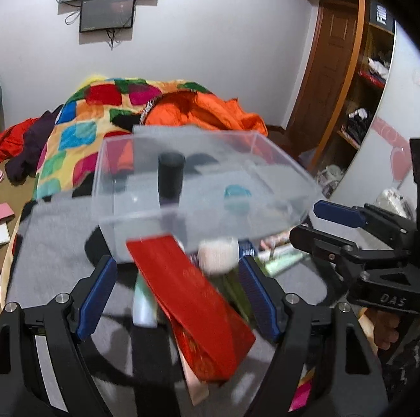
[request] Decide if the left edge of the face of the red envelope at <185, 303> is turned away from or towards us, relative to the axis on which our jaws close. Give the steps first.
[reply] Normal (right, down, forward): [0.50, -0.78, -0.38]
Line between the fingertips: [0.98, 0.01, 0.17]
Result: Towards
